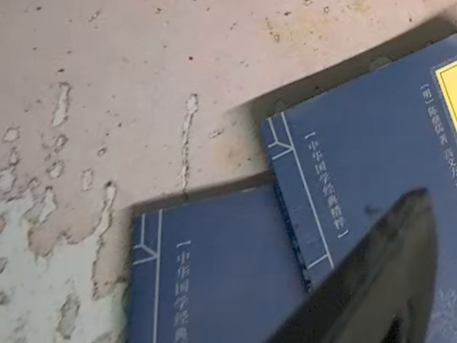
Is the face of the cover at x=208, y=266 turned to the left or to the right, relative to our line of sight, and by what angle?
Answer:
5° to the right
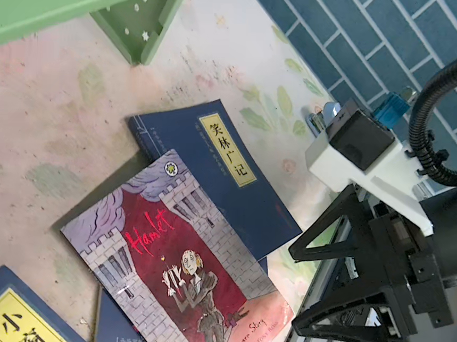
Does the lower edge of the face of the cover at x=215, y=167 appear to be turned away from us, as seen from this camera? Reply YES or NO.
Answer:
NO
